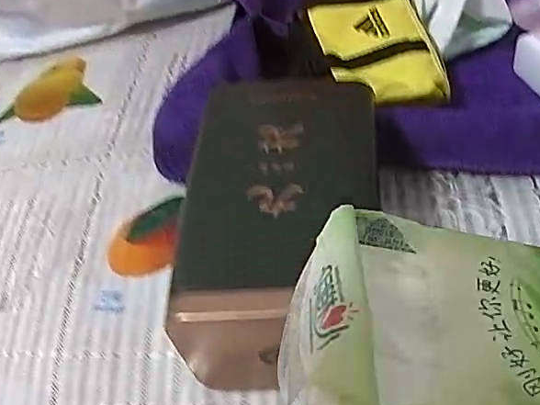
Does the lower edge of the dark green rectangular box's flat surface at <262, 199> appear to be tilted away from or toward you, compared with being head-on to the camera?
Toward me
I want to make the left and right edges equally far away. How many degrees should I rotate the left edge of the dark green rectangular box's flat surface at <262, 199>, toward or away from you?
Turn it 12° toward me
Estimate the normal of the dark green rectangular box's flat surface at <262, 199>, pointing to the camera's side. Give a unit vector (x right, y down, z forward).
x=-0.15, y=-0.64, z=-0.76
